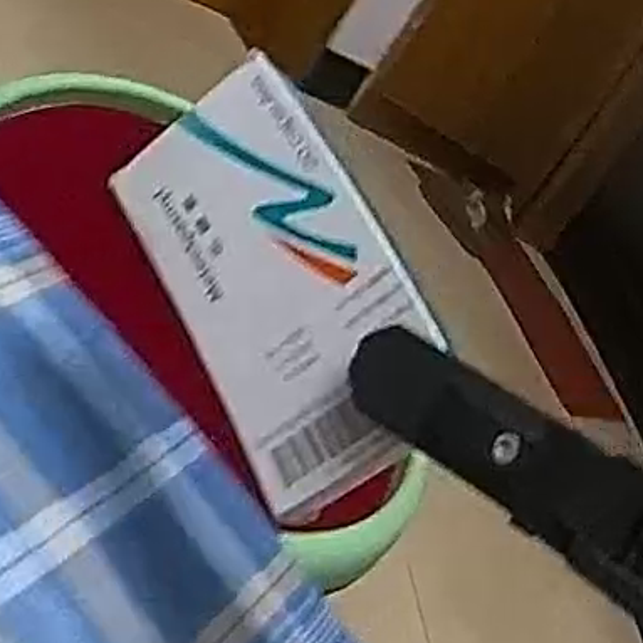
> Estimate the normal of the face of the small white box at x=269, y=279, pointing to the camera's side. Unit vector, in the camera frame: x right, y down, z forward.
[-0.30, -0.14, -0.94]
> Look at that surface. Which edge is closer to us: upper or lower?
lower
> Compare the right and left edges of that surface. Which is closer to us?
right
